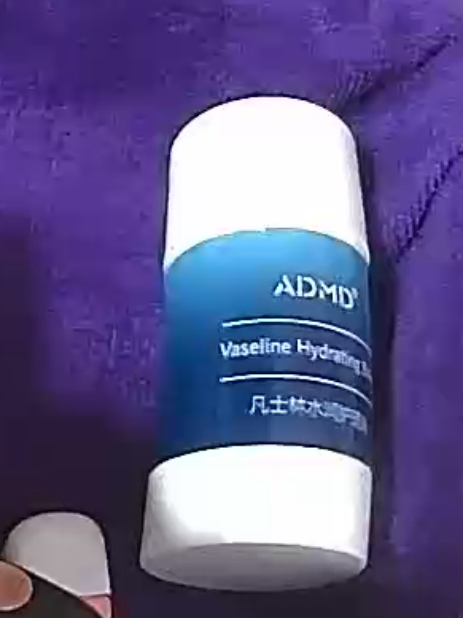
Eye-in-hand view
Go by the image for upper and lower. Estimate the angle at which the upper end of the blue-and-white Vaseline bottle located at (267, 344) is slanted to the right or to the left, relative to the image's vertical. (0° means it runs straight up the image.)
1 degree right
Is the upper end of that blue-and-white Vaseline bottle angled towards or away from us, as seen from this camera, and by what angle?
25 degrees away
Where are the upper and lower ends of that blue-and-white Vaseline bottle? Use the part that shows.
(260, 96) and (249, 592)
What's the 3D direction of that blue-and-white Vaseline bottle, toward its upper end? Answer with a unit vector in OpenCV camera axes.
(0.01, -0.90, 0.43)
